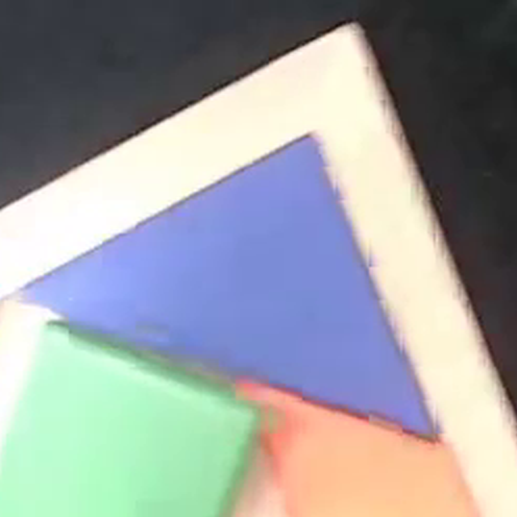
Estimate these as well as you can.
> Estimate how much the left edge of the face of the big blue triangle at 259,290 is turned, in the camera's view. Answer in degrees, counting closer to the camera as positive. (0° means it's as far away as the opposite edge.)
5
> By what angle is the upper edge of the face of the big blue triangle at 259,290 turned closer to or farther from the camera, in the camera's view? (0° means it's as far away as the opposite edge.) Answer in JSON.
{"direction": "closer", "degrees": 6}
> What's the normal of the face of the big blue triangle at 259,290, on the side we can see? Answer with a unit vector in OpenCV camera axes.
x=0.08, y=0.07, z=-0.99
